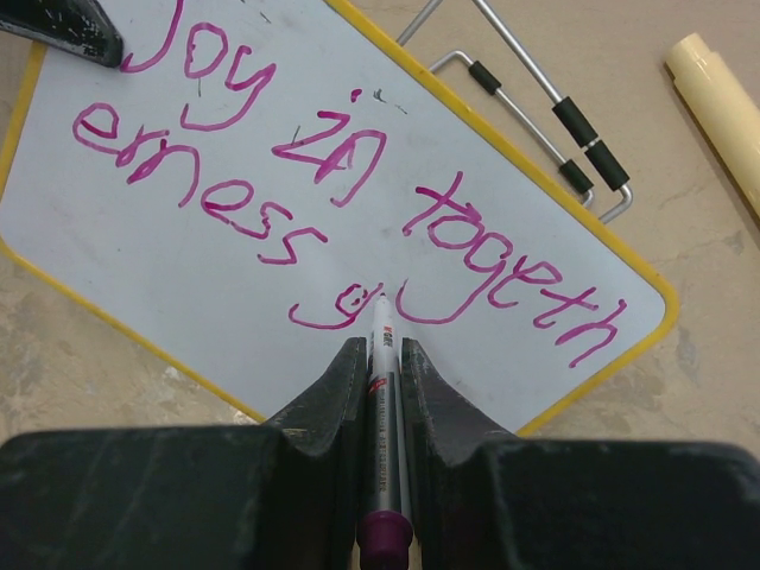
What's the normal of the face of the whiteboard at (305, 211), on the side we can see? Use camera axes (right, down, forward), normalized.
(-0.14, 0.40, -0.90)

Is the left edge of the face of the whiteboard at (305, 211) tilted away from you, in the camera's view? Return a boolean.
true

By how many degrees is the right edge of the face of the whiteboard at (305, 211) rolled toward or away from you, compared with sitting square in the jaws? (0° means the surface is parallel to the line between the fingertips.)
7 degrees toward me

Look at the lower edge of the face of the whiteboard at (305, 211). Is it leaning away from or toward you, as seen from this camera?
away from me

